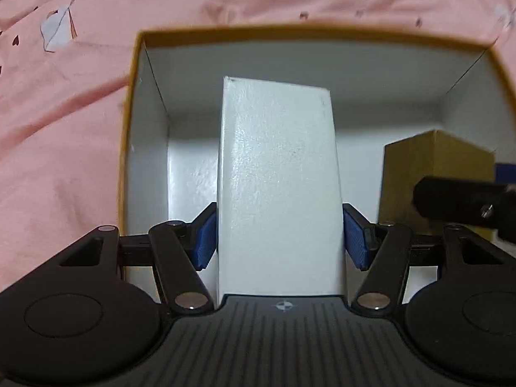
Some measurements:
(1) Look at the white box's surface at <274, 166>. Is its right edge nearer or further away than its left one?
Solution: Further away
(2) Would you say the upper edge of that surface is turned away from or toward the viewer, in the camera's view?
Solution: Away
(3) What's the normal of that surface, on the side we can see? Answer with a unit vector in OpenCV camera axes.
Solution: (0.12, -0.32, -0.94)
